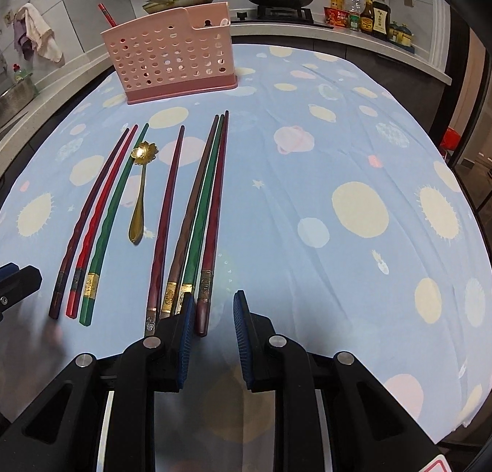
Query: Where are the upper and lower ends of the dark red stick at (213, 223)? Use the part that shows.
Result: (227, 110) and (200, 336)
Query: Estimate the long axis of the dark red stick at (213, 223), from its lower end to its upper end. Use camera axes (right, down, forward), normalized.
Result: x=0.03, y=-0.86, z=0.51
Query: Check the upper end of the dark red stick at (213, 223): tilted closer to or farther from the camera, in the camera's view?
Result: farther
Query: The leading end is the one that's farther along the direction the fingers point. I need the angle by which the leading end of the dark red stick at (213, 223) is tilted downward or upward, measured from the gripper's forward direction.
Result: 47° up
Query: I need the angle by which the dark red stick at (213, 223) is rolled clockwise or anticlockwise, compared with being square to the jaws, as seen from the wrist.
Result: 8° clockwise
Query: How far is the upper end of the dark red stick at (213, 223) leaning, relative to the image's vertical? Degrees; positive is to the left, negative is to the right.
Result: -7
